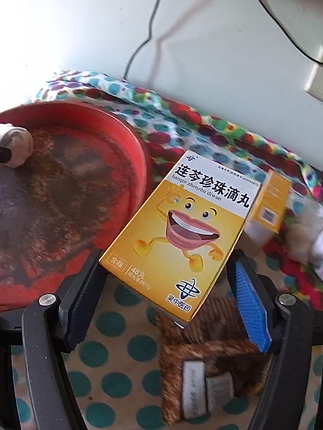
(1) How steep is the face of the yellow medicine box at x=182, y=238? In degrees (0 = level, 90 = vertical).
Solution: 10°
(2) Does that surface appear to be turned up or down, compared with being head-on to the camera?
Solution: Up
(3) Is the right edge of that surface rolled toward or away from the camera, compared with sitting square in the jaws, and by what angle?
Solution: Toward the camera by 2°
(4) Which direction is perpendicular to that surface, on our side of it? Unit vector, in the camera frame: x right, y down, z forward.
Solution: (-0.04, -0.49, -0.87)
